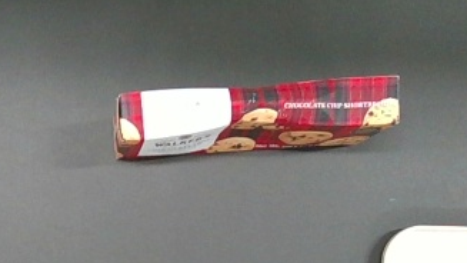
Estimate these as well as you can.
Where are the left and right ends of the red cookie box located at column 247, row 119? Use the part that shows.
column 114, row 131 and column 400, row 107
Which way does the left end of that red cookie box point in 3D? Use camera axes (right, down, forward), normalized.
x=-0.97, y=0.05, z=-0.25
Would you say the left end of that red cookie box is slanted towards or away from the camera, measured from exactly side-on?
towards
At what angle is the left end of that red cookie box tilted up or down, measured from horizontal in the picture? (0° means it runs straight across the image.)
5° down
